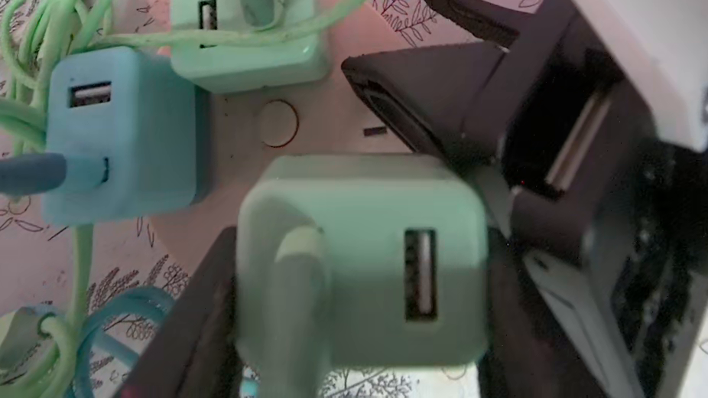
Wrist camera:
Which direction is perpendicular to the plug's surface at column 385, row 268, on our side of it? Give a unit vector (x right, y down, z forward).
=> [-0.07, 0.28, -0.96]
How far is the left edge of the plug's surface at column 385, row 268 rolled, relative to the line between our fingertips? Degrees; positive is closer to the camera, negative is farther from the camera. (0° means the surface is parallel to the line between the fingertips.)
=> -3
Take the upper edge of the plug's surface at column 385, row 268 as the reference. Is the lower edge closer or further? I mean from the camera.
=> Further
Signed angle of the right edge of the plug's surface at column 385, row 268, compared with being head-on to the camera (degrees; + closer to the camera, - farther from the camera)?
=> 1
